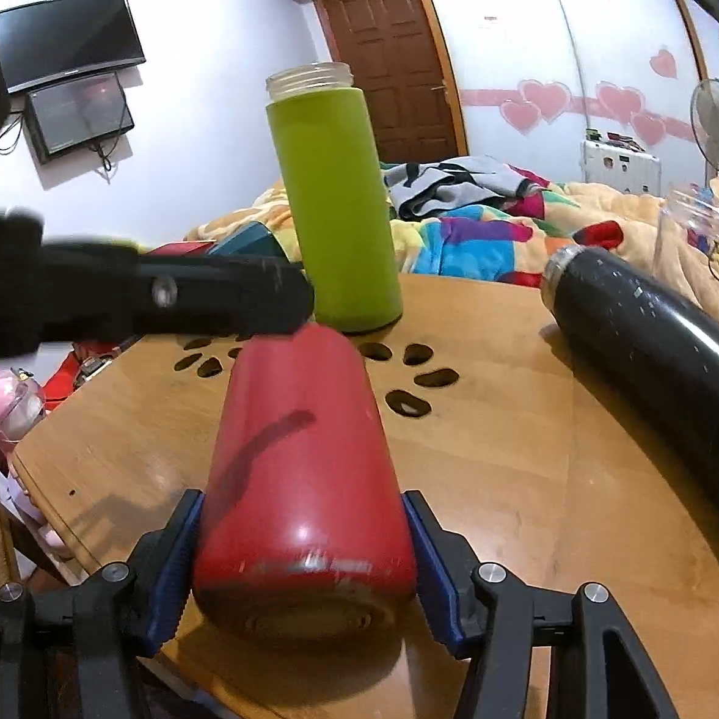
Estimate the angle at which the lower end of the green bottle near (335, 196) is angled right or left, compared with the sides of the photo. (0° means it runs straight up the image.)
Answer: 12° right
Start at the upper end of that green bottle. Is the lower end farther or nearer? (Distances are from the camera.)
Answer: farther
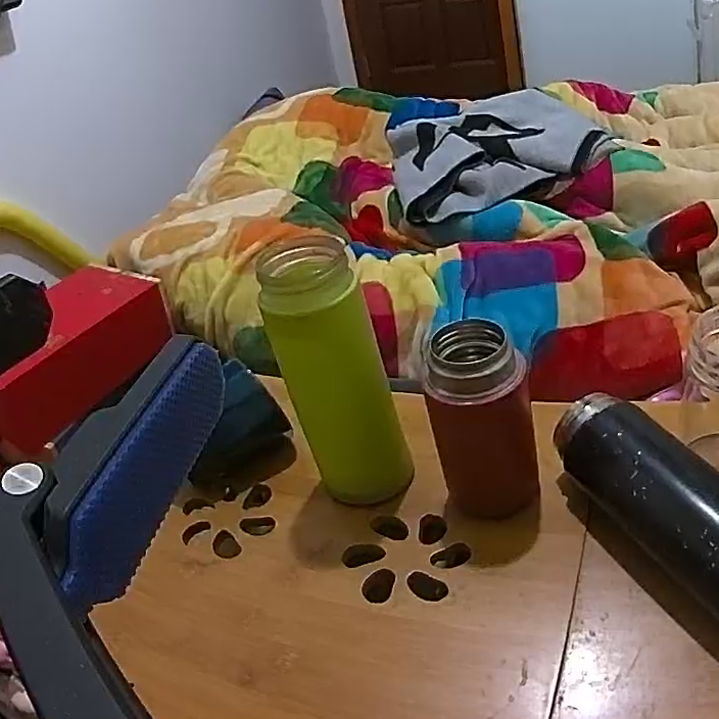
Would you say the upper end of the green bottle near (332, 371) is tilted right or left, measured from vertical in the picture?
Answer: left
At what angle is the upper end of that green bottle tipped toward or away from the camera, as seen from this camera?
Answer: 35° toward
